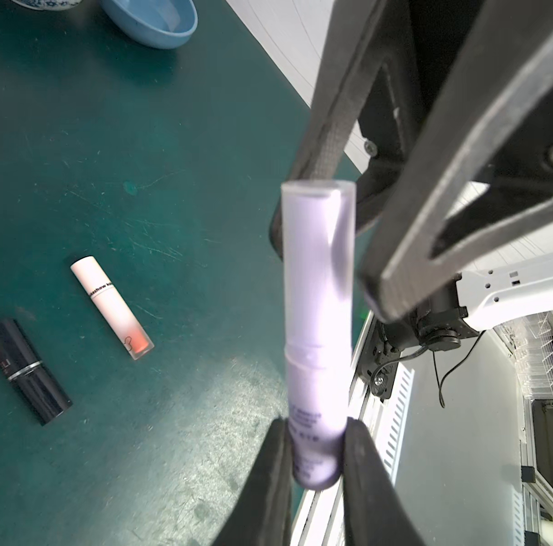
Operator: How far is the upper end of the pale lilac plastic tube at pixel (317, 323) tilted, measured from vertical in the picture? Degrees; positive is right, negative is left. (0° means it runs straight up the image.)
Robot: 0
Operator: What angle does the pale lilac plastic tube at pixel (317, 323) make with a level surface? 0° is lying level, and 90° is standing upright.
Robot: 30°
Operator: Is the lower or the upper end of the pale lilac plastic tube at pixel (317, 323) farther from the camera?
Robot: lower
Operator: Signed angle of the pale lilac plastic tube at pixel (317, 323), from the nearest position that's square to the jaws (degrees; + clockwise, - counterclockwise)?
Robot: 1
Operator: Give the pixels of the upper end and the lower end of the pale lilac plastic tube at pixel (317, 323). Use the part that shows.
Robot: (317, 180) and (316, 490)
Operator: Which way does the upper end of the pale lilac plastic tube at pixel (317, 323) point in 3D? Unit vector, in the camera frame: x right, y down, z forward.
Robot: (-0.03, -0.96, -0.28)
